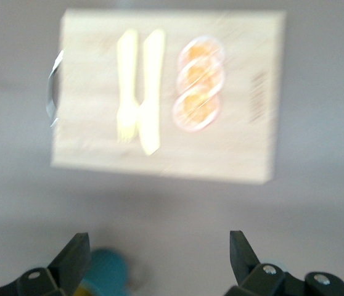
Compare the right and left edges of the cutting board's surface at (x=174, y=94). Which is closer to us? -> the right edge
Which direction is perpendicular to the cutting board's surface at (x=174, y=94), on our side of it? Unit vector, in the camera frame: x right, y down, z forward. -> (-0.16, 0.01, -0.99)
